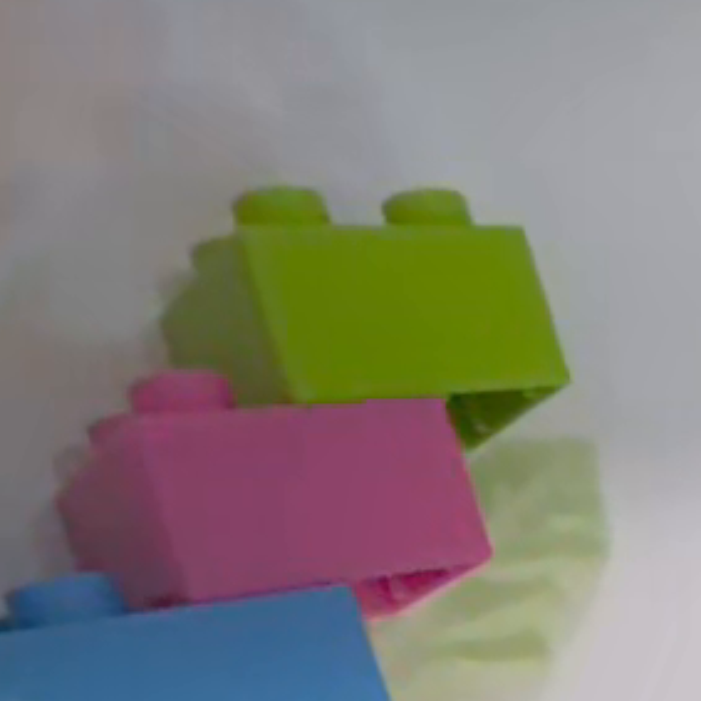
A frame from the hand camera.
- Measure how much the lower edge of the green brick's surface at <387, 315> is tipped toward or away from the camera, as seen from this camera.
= 21 degrees toward
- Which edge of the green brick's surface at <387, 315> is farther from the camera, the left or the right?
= right
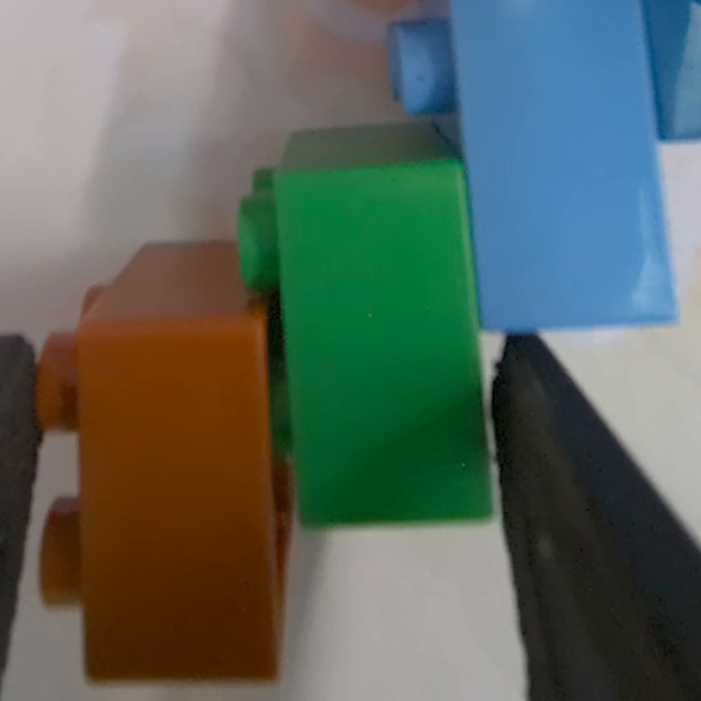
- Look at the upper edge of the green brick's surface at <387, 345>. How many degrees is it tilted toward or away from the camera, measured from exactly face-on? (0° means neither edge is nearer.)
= 20 degrees toward
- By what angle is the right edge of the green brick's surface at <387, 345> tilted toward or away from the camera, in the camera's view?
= 0 degrees
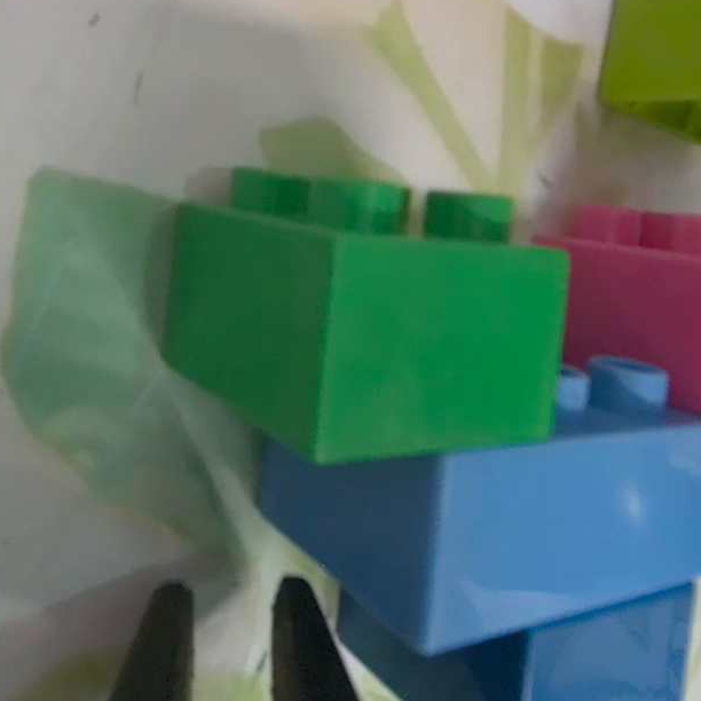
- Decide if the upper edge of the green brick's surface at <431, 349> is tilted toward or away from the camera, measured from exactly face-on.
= toward
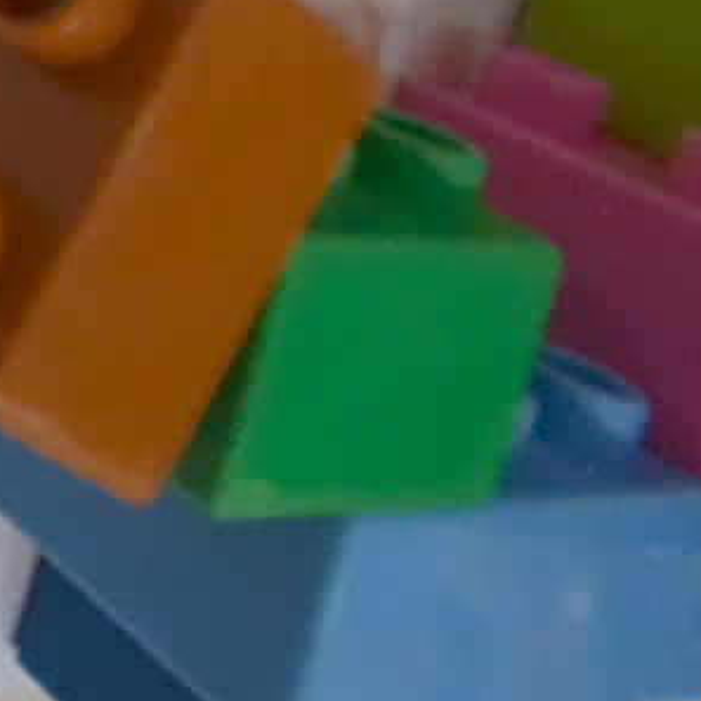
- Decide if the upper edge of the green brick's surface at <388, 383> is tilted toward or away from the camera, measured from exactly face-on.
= toward
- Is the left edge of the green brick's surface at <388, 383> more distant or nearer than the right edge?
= nearer
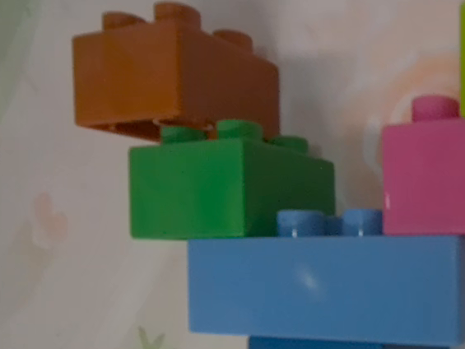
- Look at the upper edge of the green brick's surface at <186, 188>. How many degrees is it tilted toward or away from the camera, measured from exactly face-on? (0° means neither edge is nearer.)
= 5 degrees away
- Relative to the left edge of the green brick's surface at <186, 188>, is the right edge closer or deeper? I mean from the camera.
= closer
